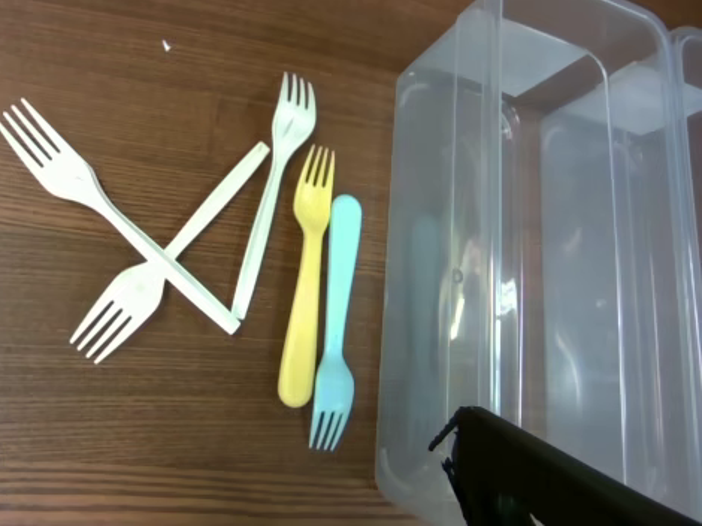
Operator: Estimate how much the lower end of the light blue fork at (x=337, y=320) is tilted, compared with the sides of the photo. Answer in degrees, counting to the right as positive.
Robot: -4
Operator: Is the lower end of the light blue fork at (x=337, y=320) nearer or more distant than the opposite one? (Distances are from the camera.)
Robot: nearer
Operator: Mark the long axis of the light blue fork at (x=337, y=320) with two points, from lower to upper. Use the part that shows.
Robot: (x=327, y=451) and (x=346, y=196)
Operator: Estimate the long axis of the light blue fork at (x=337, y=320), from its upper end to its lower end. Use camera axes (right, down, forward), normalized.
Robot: (-0.07, 0.96, -0.27)
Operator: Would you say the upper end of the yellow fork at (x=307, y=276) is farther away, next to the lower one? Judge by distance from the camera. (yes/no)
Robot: yes
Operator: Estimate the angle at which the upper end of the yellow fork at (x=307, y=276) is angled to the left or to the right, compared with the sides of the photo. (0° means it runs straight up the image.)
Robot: to the right by 6 degrees
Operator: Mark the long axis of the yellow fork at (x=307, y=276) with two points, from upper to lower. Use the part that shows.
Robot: (x=320, y=147) and (x=294, y=406)
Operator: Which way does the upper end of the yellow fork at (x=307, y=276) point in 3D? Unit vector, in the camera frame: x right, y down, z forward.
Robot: (0.07, -0.96, 0.25)
